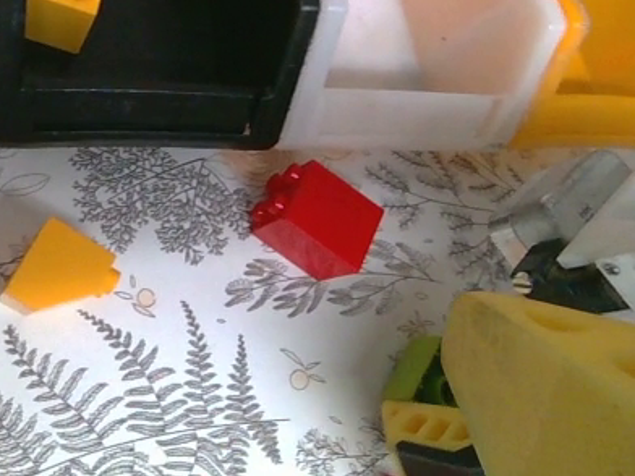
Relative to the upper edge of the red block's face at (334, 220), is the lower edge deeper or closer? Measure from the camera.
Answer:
closer
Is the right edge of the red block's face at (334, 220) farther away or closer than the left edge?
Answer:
farther away
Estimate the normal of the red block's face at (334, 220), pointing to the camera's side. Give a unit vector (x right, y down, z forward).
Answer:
x=0.50, y=-0.19, z=-0.85
